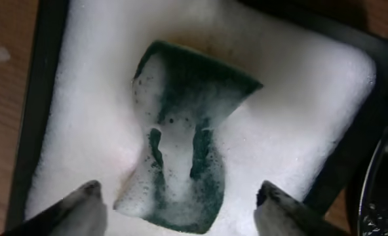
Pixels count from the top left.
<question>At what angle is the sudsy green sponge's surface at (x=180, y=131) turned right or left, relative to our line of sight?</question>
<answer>4° left</answer>
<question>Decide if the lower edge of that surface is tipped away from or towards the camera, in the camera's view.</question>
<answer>Away</answer>
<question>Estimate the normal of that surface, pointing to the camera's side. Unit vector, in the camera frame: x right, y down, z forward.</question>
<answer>[-0.01, 0.28, -0.96]</answer>
